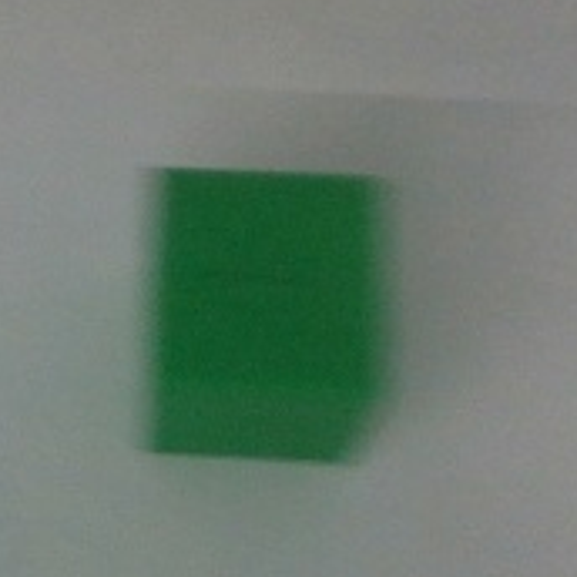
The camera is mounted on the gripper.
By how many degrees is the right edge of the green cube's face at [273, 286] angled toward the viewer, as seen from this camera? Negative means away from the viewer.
-8
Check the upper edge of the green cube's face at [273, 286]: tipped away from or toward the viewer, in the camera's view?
Away from the viewer
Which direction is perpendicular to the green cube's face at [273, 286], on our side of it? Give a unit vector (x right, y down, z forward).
x=0.14, y=-0.35, z=-0.92
